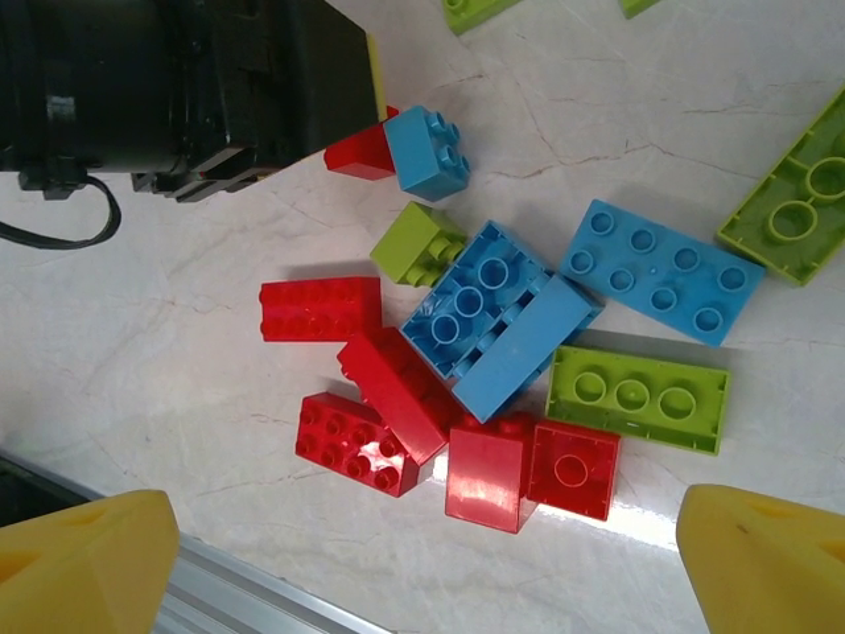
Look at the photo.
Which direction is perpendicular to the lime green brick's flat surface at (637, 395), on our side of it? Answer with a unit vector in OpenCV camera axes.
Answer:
(-0.44, 0.04, -0.90)
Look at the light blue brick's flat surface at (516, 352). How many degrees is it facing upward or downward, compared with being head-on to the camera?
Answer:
Down by 6°.
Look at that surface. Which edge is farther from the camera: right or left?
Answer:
Left.
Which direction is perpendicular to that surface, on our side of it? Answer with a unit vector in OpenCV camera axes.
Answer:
(-0.44, 0.04, -0.90)
